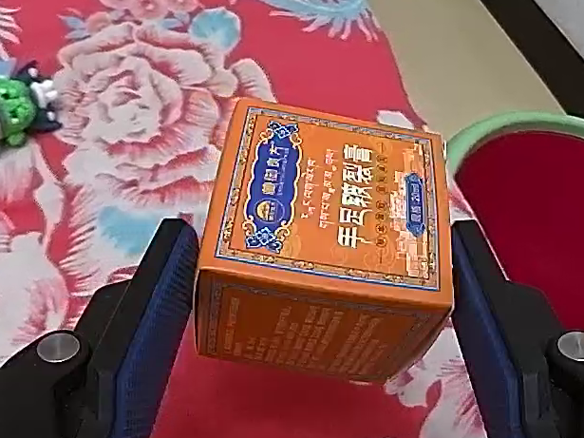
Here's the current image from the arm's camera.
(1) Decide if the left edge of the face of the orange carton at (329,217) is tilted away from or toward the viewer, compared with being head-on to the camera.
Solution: Toward the viewer
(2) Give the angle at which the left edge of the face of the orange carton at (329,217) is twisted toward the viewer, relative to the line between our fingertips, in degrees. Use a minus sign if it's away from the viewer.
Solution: 10
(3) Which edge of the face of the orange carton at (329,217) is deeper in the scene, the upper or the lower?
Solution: The upper edge
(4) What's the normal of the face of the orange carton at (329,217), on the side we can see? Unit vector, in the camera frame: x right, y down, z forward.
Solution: [0.14, -0.50, -0.86]
